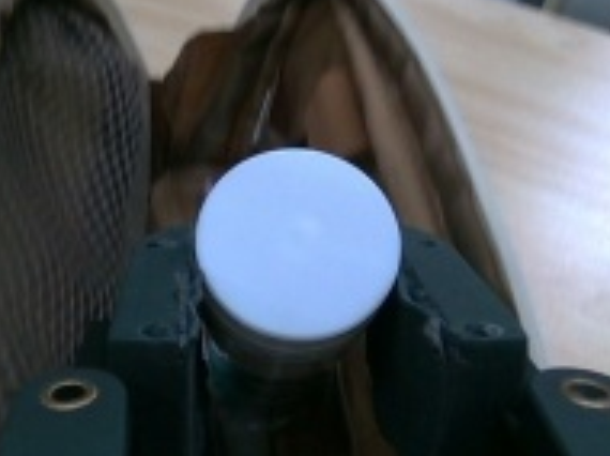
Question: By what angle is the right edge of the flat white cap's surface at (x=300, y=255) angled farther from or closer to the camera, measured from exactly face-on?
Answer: 5 deg farther

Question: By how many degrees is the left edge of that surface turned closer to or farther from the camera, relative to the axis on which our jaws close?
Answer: 1 deg farther

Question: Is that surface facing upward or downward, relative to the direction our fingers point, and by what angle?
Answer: 44 deg up

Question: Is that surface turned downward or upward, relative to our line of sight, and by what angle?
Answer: 25 deg up

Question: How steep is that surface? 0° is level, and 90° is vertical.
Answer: 17 deg

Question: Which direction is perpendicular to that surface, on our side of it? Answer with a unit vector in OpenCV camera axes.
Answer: (0.08, -0.45, -0.89)

